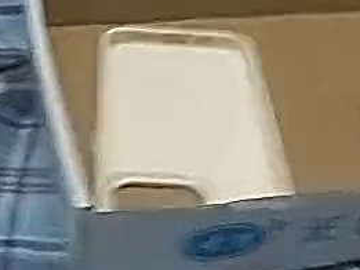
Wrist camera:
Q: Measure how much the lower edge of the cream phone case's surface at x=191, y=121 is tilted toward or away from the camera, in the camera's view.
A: 53° toward
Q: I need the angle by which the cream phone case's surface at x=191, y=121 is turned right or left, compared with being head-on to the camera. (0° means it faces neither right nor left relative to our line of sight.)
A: 8° right
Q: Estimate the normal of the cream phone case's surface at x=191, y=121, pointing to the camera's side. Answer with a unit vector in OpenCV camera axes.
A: [0.08, -0.79, -0.61]
